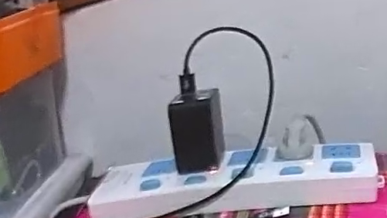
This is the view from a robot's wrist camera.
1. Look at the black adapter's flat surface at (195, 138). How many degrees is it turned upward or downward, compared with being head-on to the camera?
down by 22°
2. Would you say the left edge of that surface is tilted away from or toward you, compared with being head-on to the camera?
away
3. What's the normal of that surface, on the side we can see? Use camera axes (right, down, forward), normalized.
x=-0.19, y=0.30, z=-0.93
